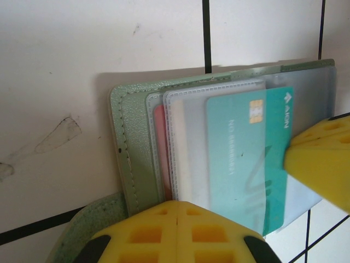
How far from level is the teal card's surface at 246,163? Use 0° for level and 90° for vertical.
5°.
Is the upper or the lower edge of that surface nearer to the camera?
Upper.
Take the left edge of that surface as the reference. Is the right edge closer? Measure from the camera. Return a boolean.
False
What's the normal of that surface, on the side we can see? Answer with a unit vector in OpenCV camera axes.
[0.45, 0.18, -0.87]
